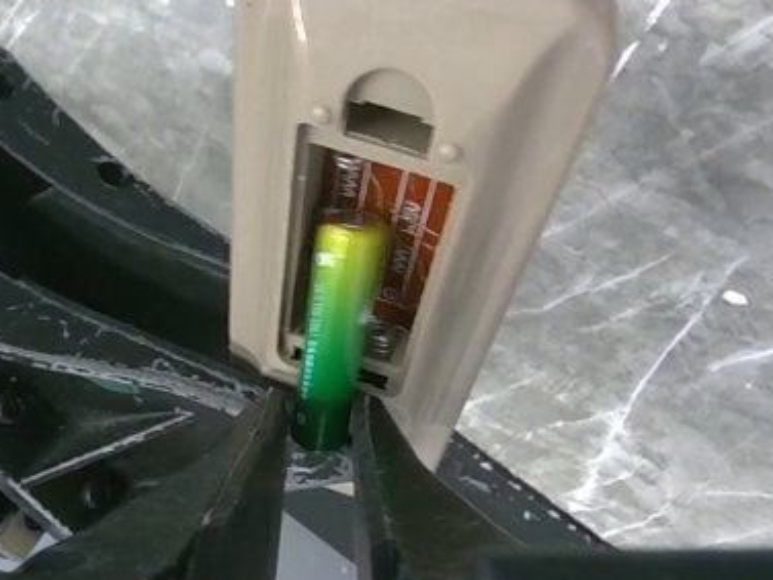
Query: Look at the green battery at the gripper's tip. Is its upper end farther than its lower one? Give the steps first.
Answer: Ends: upper x=357, y=211; lower x=312, y=450
Axis, lower to upper (right, down, forward): (0.18, -0.81, -0.55)
Result: No
